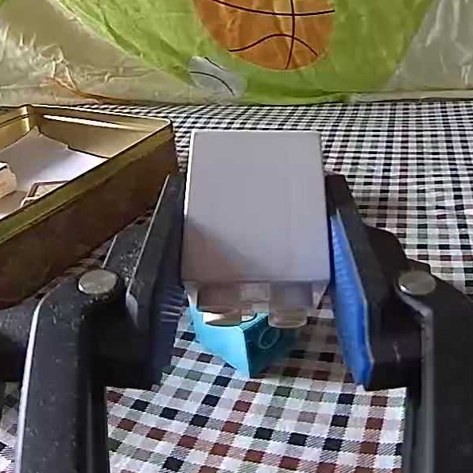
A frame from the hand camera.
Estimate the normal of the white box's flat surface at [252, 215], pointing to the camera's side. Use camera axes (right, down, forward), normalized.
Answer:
x=-0.05, y=-0.30, z=-0.95
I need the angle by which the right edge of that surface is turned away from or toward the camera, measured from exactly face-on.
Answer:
Toward by 1 deg
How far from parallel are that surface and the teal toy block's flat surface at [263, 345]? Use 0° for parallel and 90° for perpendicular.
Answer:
59 deg
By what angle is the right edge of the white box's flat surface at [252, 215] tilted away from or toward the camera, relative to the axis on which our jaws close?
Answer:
Toward by 1 deg
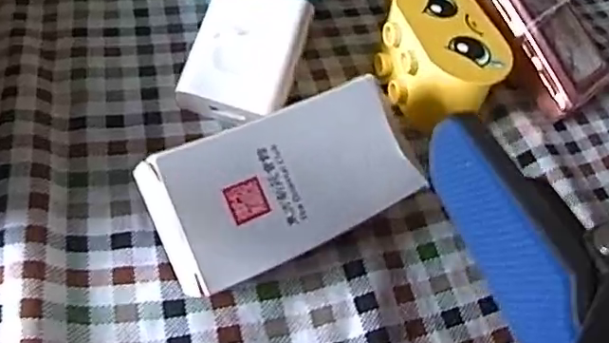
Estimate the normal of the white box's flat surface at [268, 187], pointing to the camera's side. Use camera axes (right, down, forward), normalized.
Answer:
x=0.42, y=-0.19, z=-0.89
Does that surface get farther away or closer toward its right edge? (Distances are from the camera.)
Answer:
Farther away
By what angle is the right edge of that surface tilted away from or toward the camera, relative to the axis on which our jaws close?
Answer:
Away by 13 deg
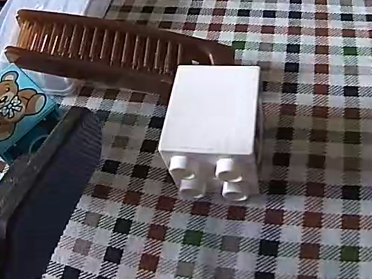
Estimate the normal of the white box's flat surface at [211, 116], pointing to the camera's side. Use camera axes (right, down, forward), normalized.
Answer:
x=-0.19, y=-0.52, z=-0.83
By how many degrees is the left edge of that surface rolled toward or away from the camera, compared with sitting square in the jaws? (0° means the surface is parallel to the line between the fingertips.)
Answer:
Away by 5 deg
